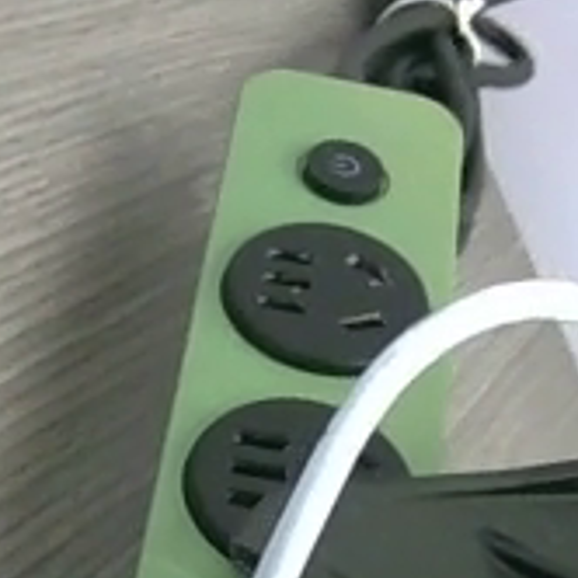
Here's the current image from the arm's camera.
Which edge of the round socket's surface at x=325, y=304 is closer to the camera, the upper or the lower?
Lower
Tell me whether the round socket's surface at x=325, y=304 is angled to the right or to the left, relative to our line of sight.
Right
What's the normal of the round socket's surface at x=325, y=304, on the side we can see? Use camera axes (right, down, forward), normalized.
(0.17, -0.77, -0.62)
